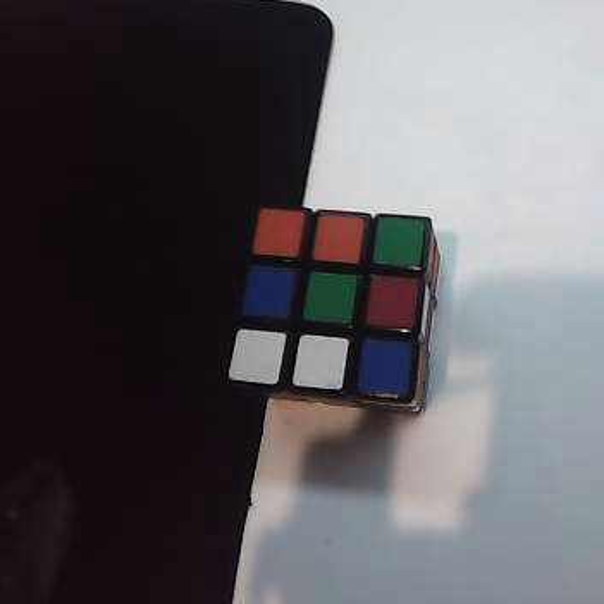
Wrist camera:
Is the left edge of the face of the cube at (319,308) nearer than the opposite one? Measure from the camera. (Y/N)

N

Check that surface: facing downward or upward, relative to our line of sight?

Upward.

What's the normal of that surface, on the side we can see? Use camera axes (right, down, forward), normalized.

x=-0.20, y=-0.21, z=-0.96

